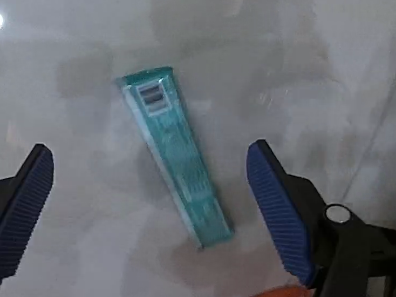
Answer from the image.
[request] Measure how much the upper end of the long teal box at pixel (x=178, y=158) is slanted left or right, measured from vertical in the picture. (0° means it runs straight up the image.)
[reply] Left by 24 degrees.
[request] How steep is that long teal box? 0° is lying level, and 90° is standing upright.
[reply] 0 degrees.
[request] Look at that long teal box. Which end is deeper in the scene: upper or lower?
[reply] Lower.
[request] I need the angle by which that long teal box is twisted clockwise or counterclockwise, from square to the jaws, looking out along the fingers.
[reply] Counterclockwise by 22 degrees.
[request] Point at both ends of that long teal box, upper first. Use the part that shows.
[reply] (x=139, y=69) and (x=216, y=245)
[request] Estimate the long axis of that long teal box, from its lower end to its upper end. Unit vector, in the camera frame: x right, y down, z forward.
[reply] x=-0.31, y=-0.77, z=-0.56
